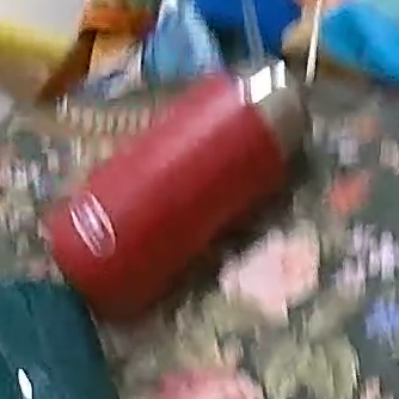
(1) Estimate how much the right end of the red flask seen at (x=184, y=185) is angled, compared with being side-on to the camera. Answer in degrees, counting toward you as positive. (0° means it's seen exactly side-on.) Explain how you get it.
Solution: Ends: right (x=299, y=84); left (x=79, y=295)
Axis, left to right (right, down, forward): (0.74, -0.66, 0.11)
Result: -7
